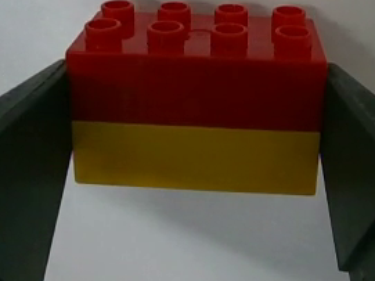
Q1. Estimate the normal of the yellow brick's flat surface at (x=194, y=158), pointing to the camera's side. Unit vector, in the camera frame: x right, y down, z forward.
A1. (-0.09, 0.57, -0.81)

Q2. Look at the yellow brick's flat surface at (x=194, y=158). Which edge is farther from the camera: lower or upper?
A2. the lower edge

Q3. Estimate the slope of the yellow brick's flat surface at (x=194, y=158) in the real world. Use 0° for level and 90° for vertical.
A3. 7 degrees

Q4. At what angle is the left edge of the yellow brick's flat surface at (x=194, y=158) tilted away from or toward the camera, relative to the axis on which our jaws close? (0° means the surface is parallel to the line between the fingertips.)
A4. away from the camera by 2 degrees

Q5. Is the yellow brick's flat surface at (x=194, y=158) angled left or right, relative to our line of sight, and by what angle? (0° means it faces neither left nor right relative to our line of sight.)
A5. left by 5 degrees

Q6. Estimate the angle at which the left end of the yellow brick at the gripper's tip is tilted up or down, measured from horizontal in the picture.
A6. up by 3 degrees

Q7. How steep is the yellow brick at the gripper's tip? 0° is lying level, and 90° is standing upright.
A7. 4 degrees

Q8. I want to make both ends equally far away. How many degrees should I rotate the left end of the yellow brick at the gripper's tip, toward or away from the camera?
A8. turn it toward the camera by 3 degrees

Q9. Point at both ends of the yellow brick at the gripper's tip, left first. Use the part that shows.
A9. (x=70, y=152) and (x=318, y=166)

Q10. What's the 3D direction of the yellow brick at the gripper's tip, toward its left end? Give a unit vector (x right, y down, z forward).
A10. (-1.00, -0.06, 0.06)

